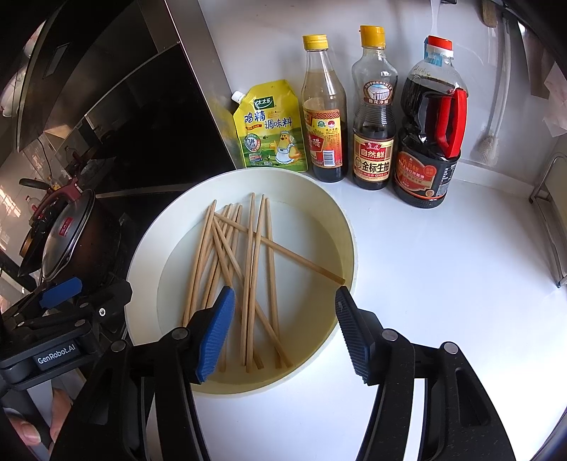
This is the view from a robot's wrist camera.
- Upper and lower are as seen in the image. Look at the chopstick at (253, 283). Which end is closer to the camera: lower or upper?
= Lower.
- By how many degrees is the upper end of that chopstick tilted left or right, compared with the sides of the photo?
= Right by 5 degrees.
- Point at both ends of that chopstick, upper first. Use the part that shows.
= (262, 194) and (248, 372)
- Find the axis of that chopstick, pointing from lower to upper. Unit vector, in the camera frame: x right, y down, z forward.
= (0.02, -0.80, 0.60)
